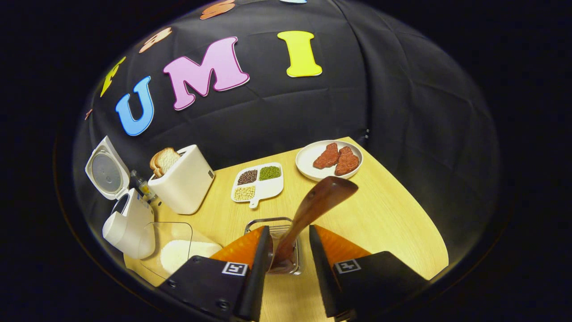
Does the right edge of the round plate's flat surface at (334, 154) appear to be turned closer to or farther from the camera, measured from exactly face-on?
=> Closer to the camera
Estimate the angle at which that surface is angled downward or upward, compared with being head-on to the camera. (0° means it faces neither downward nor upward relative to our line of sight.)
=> 51° upward
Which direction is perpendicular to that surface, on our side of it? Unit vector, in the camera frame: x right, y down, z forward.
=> x=-0.33, y=-0.74, z=-0.59
